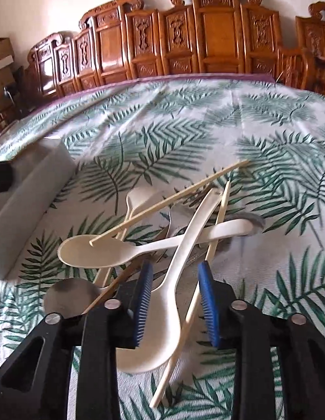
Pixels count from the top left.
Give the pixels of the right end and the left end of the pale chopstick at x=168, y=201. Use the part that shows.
x=248, y=159 and x=90, y=244
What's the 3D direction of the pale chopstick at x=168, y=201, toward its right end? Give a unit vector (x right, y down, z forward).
x=0.81, y=-0.45, z=0.38
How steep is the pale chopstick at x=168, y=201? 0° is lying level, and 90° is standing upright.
9 degrees.
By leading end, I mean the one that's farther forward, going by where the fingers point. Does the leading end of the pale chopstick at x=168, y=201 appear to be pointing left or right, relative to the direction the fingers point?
Right.
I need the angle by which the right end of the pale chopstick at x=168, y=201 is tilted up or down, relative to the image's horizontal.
28 degrees up.
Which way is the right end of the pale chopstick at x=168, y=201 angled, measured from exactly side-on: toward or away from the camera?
Away.
